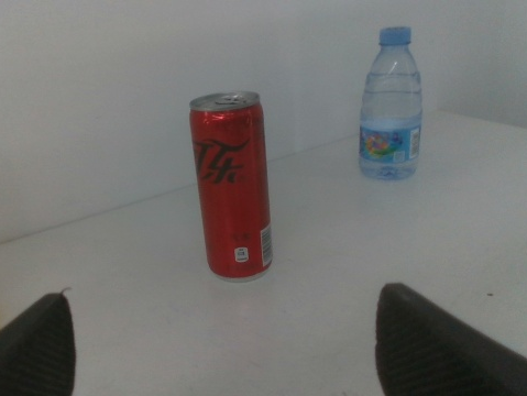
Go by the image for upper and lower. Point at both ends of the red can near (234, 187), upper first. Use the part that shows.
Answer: (222, 93) and (246, 280)
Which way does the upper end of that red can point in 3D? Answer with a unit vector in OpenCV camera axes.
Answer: [-0.08, -0.87, -0.49]
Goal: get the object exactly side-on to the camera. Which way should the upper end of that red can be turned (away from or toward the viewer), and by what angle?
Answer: turn it 29° away from the viewer
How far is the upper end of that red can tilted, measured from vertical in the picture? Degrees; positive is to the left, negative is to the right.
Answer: 7
